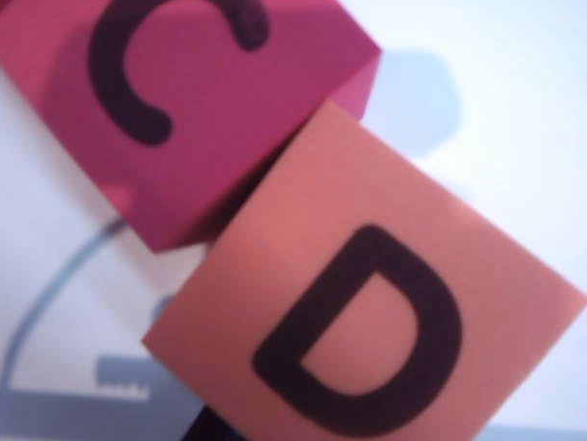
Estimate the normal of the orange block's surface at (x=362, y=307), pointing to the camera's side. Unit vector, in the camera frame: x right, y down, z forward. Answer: (-0.12, 0.02, -0.99)
